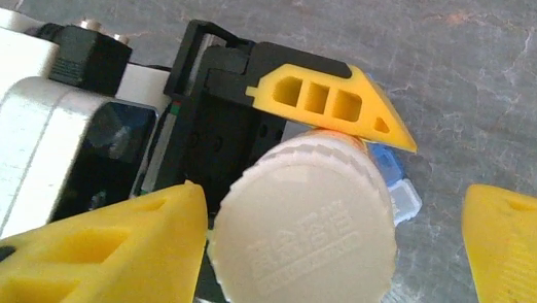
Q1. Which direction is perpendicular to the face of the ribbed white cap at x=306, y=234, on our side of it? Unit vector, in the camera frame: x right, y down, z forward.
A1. x=-0.18, y=0.08, z=-0.98

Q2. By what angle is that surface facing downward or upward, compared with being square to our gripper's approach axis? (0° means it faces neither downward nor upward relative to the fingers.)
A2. 35 degrees up

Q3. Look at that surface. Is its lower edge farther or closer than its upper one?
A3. farther

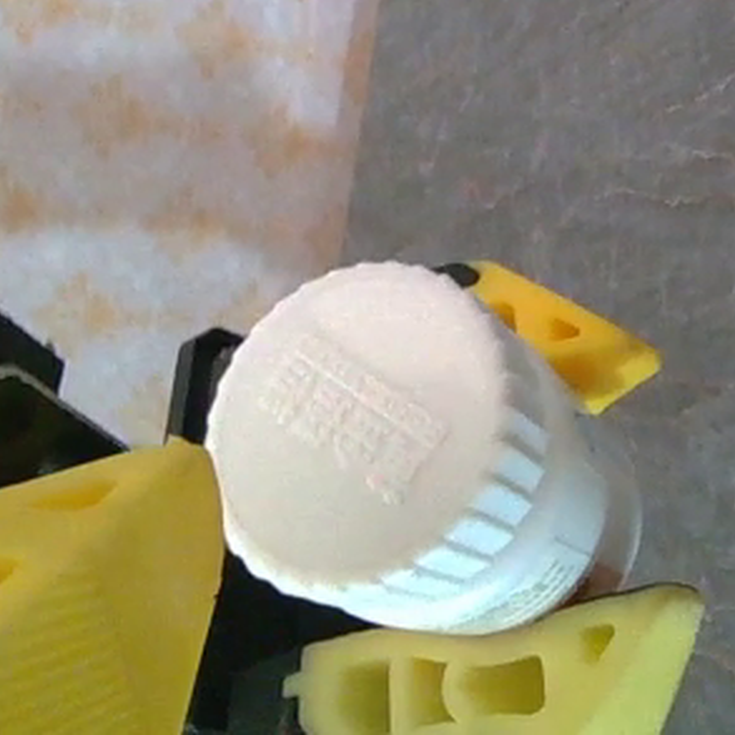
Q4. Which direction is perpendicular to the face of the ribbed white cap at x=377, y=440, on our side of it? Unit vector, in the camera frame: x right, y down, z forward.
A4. x=-0.43, y=-0.29, z=-0.86

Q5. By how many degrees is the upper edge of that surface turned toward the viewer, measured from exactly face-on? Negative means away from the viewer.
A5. -14

